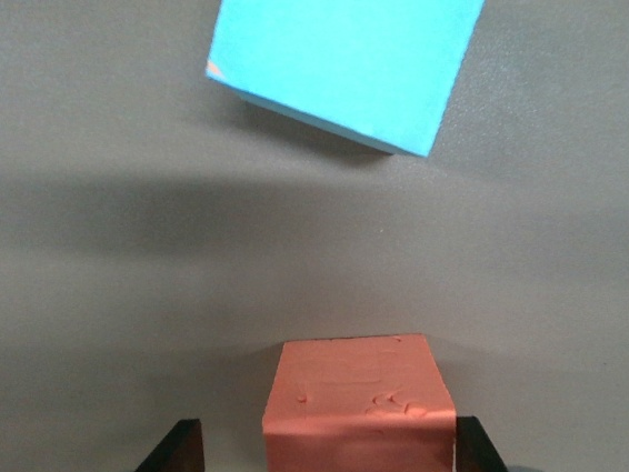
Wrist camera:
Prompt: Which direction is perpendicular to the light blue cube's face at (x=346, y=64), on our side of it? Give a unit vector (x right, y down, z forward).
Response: (-0.05, 0.20, -0.98)

